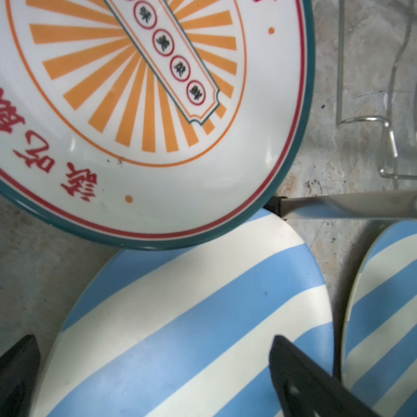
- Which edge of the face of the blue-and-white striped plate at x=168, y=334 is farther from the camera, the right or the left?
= right
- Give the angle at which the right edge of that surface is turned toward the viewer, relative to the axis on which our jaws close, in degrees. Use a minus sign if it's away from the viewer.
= -24
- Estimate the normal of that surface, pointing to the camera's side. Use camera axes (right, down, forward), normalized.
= [0.61, 0.04, -0.79]
